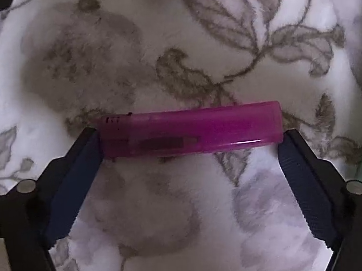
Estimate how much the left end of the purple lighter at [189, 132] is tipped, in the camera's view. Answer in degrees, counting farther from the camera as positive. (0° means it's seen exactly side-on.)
4
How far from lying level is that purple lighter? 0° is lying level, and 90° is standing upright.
0 degrees
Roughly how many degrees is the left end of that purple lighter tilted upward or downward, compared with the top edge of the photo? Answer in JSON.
{"direction": "down", "degrees": 6}
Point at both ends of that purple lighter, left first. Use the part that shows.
[95, 139] and [282, 120]
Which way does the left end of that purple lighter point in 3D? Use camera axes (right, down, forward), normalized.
x=-0.99, y=0.09, z=0.09
